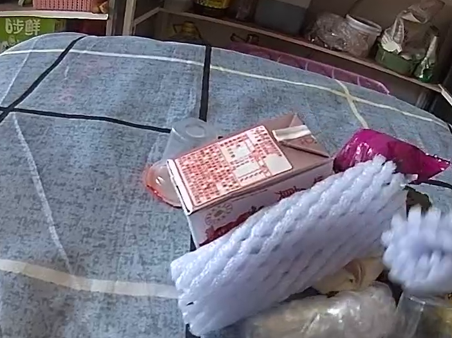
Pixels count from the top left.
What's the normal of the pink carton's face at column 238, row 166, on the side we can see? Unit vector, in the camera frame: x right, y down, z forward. x=-0.16, y=-0.66, z=-0.73
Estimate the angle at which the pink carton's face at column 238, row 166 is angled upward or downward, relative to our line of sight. Up by 42°
